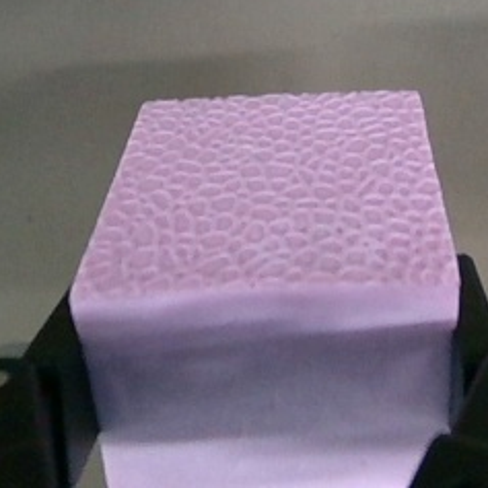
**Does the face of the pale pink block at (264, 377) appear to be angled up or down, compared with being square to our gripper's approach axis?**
down

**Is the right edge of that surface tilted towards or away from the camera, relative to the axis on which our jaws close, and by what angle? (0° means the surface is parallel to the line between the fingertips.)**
0 degrees

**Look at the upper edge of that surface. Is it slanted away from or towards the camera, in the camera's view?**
towards

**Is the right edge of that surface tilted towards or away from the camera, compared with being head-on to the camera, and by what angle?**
towards by 5 degrees

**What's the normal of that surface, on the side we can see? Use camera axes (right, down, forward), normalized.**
x=-0.09, y=0.56, z=-0.82

